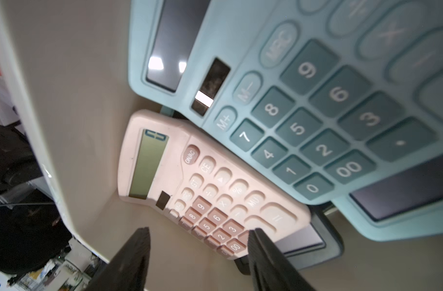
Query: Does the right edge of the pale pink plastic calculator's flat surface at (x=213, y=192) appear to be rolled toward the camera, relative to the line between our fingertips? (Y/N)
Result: Y
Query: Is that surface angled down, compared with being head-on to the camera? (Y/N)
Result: Y
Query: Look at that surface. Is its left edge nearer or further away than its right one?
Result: Further away
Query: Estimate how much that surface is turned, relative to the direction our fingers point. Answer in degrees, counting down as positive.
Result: 8
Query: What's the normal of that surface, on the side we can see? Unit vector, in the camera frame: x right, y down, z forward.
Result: x=-0.25, y=0.53, z=-0.81
